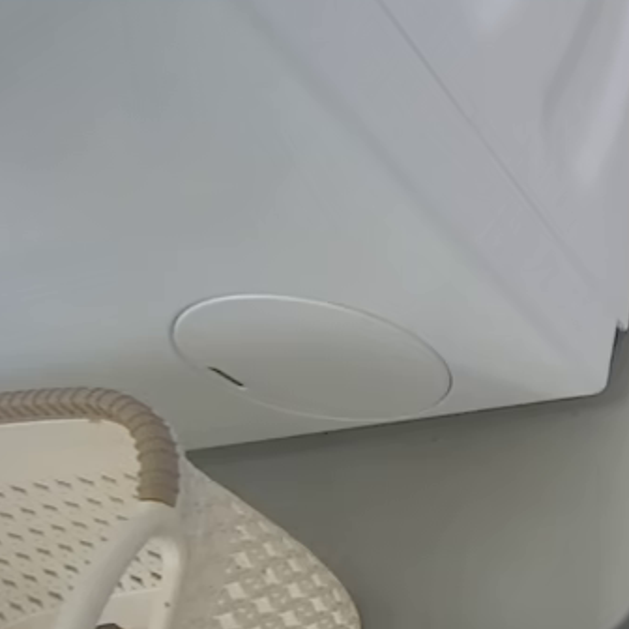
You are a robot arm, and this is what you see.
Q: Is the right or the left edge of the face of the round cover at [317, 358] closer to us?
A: Right.
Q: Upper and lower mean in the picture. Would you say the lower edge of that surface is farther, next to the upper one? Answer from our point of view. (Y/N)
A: Y
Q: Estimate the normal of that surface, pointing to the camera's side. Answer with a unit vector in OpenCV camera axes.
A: [-0.25, 0.84, -0.49]
